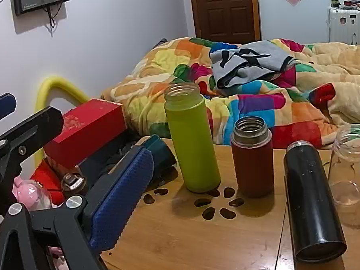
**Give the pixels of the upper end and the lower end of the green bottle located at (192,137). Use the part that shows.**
(182,82) and (204,192)

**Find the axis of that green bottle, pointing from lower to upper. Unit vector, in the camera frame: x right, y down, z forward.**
(-0.18, -0.85, -0.50)

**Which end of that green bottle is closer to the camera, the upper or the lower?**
upper

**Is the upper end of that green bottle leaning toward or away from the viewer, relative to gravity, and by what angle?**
away by 3°

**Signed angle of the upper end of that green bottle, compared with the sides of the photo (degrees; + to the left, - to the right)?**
11

